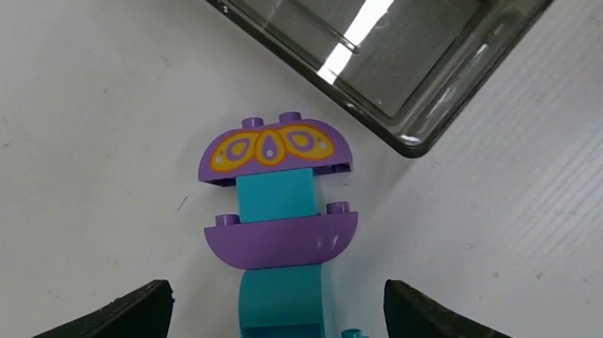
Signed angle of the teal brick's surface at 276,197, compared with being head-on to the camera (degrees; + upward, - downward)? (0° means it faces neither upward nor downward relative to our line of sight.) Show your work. Normal (right, down, forward): x=-0.14, y=-0.10, z=-0.98
Result: 2
